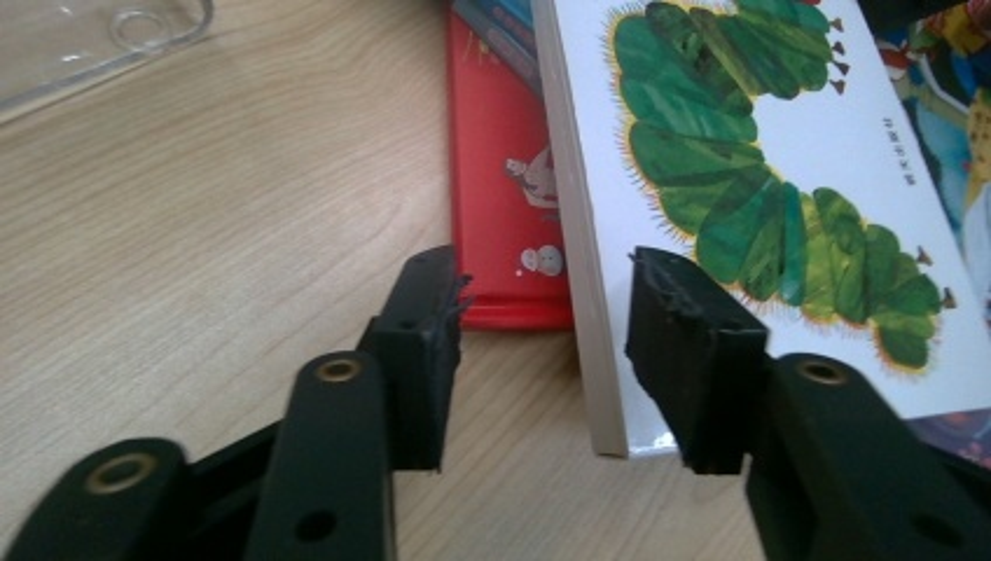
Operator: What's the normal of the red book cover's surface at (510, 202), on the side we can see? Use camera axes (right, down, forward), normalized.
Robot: [0.28, -0.27, -0.92]
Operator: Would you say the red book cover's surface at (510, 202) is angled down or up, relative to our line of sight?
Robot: Up.
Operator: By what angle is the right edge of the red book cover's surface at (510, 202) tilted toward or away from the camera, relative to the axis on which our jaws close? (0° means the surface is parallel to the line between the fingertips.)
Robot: 16° away.
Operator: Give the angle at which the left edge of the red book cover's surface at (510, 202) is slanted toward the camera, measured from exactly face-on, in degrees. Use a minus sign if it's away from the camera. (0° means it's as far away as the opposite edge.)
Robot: 19
